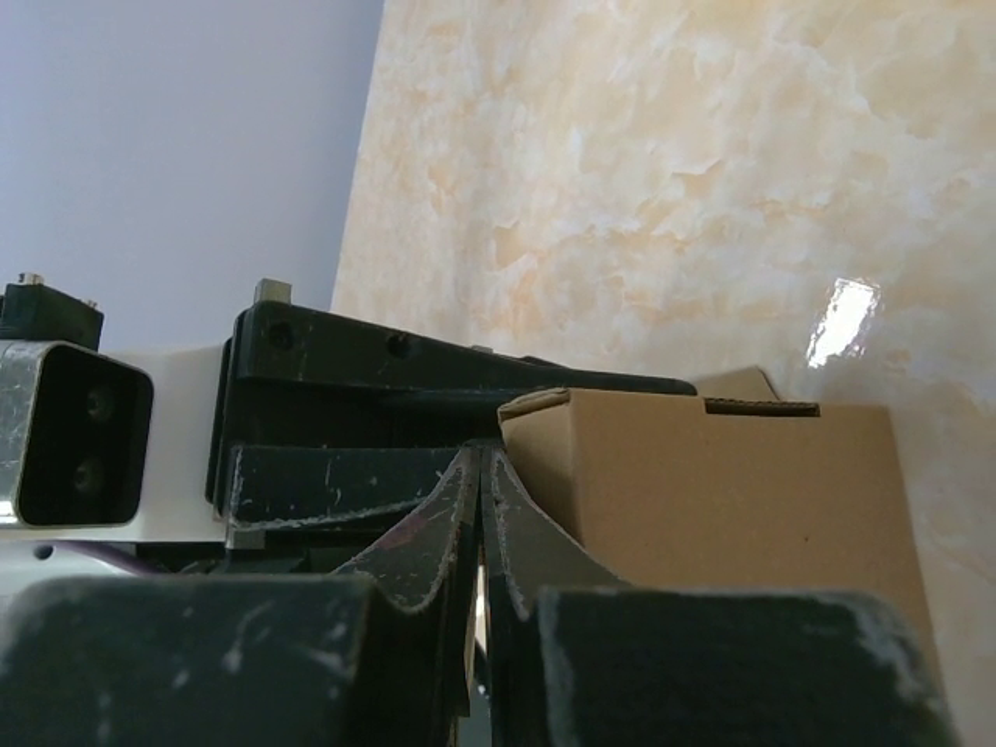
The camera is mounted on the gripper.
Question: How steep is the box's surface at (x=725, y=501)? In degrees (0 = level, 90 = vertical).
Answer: 87°.

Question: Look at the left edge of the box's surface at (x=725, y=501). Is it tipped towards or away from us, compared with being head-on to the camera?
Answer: Towards.

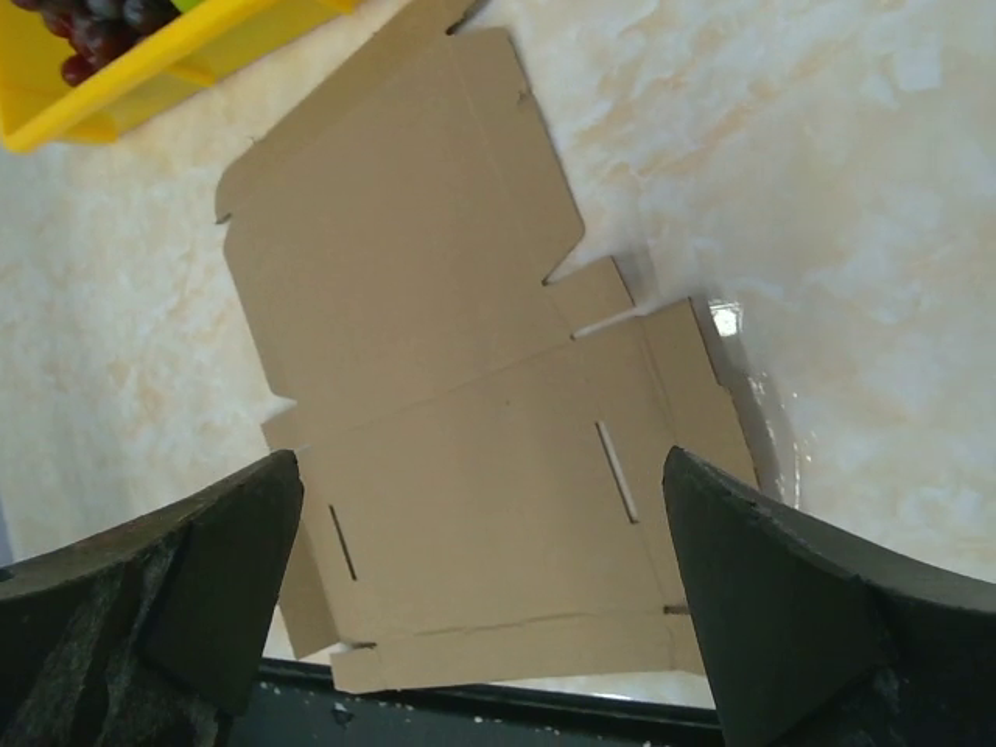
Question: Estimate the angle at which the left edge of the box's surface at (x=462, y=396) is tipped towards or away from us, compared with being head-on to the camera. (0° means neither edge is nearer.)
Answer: Away by 35°.

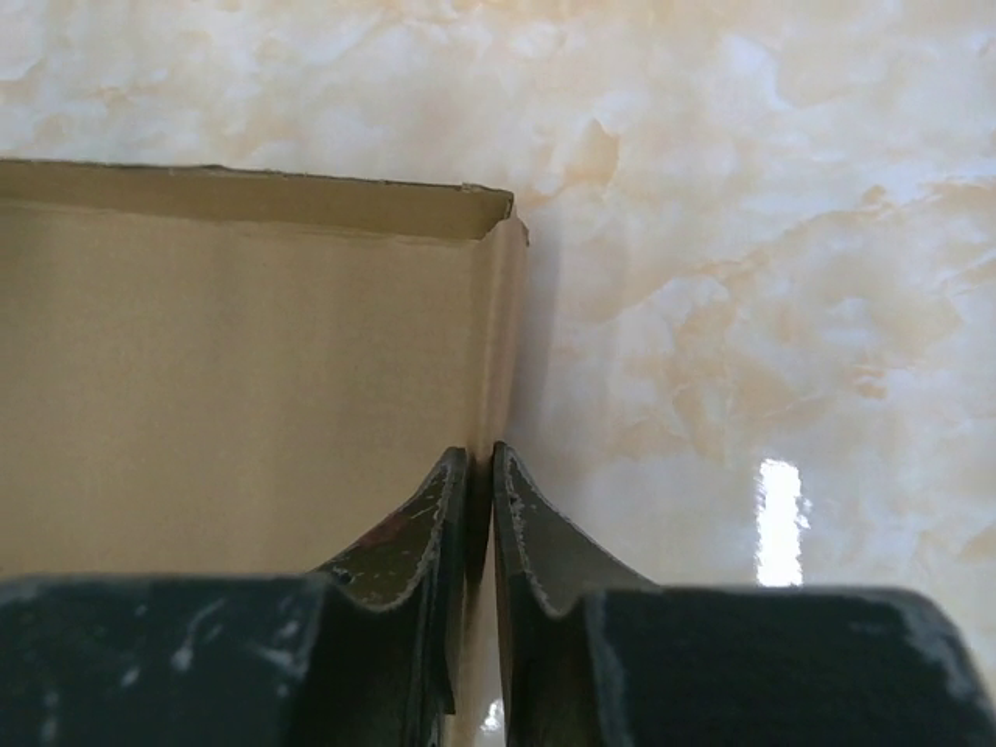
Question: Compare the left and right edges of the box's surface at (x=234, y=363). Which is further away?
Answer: Left.

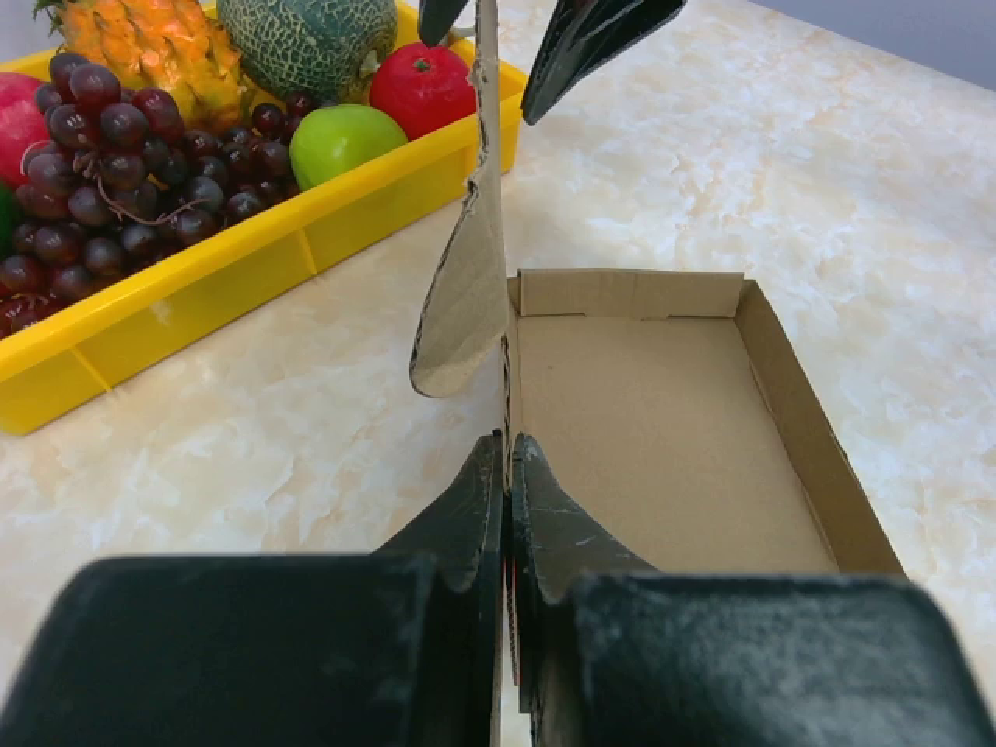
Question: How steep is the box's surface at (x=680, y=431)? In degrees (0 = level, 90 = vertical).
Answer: 1°.

